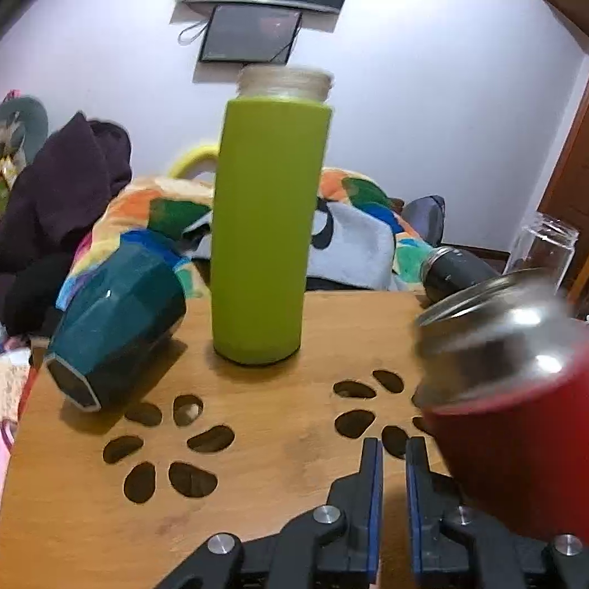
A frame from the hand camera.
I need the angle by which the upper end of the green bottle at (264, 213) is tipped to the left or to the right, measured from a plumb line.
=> 1 deg left
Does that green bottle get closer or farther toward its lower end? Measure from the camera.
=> Farther
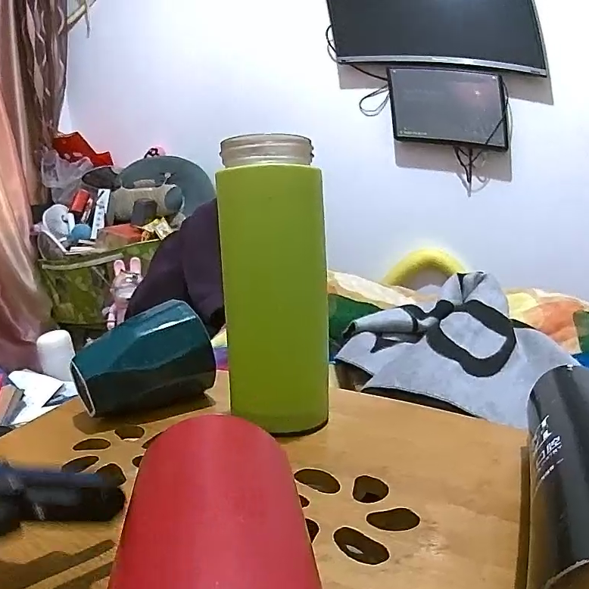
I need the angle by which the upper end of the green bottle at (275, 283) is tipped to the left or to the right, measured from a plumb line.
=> 0 deg
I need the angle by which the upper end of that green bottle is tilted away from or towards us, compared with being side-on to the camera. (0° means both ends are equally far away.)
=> 8 deg towards
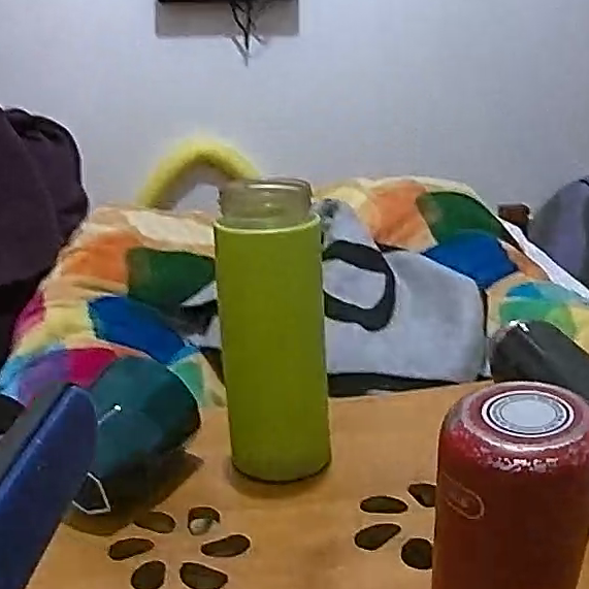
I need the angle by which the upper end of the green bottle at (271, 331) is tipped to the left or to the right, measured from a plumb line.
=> 1 deg left
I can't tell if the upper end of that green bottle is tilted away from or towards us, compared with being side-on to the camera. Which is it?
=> Towards
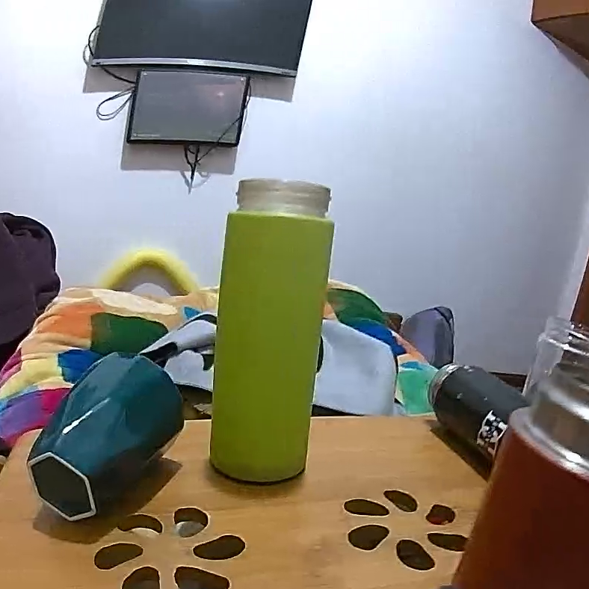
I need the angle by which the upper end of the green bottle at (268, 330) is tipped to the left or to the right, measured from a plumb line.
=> 0 deg
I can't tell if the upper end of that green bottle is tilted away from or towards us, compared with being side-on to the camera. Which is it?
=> Towards
